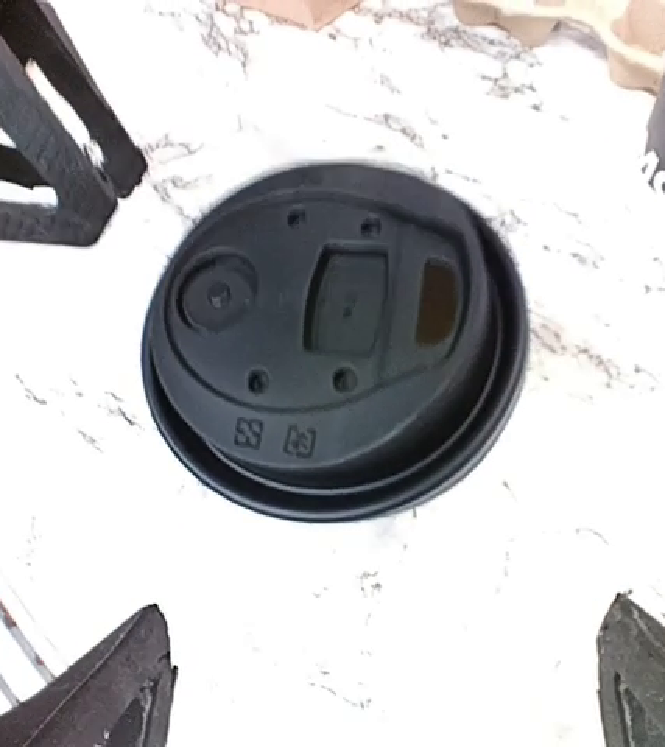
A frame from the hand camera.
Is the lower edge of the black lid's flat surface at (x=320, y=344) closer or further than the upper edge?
Closer
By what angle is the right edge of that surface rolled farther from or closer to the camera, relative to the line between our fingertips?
9° closer
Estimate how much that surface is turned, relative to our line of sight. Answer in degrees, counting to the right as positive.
-17
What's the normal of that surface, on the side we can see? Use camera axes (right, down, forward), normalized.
(-0.25, -0.34, -0.91)
